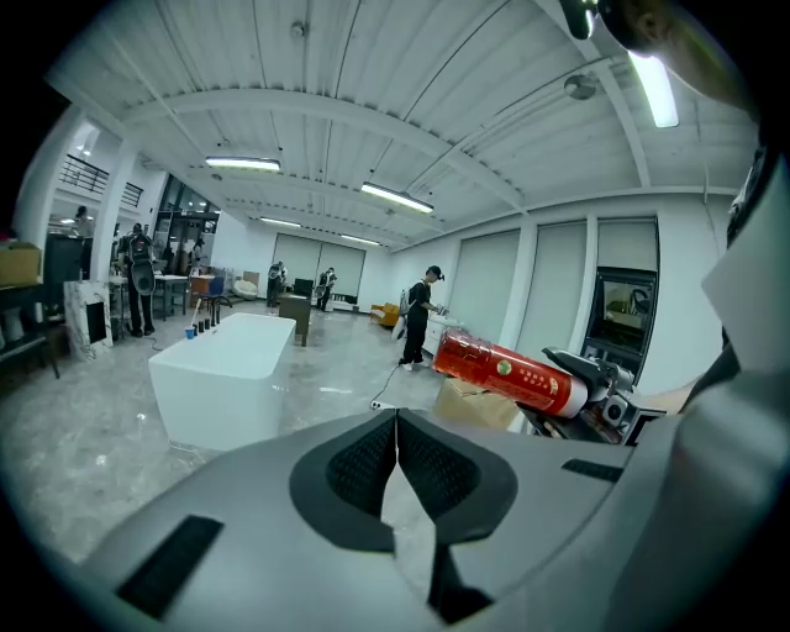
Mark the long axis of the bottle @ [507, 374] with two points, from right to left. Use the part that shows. [584, 406] and [438, 345]
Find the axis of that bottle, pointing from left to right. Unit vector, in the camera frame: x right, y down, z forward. (0.90, 0.38, -0.21)
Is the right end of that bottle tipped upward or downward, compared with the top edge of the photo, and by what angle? down by 23 deg
